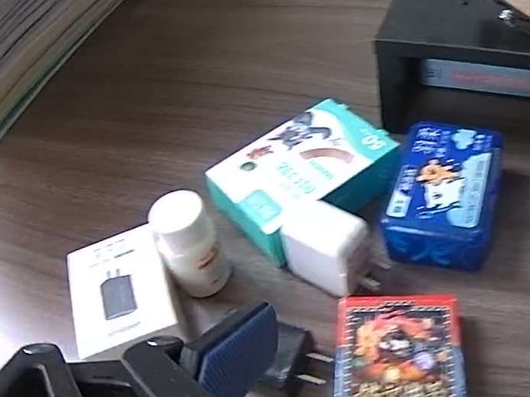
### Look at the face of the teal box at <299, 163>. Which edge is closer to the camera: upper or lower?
lower

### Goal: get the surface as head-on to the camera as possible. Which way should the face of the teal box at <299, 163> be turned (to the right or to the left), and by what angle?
turn it right by 13°

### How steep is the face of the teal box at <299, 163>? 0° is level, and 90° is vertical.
0°

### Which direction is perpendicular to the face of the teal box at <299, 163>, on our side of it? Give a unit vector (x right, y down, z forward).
[-0.20, -0.68, -0.71]

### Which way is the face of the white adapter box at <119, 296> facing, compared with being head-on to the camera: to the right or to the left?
left

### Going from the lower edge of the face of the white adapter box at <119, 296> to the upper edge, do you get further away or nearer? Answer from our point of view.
further away

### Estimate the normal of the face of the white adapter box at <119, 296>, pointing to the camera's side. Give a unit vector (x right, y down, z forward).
[-0.20, -0.67, -0.71]

